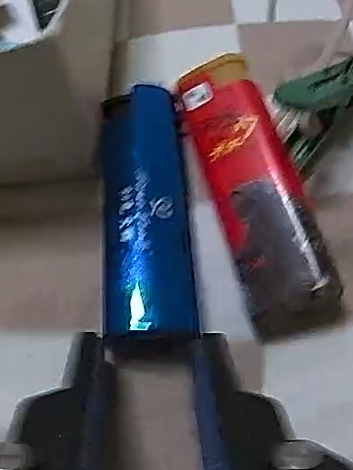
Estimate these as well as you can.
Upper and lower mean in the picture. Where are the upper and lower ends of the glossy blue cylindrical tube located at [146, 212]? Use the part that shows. [137, 83] and [156, 341]
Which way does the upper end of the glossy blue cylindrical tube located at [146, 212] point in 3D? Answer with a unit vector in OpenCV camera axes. x=-0.09, y=-0.85, z=0.52
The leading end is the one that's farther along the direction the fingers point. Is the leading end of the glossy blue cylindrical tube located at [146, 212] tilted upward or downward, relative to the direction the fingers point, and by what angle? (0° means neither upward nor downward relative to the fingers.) Up by 41 degrees.
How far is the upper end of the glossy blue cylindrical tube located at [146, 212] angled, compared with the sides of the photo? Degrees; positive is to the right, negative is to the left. -4
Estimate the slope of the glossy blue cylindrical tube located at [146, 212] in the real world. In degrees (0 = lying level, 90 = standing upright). 2 degrees.
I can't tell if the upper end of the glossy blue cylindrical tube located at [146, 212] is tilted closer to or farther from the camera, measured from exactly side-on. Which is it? Farther.
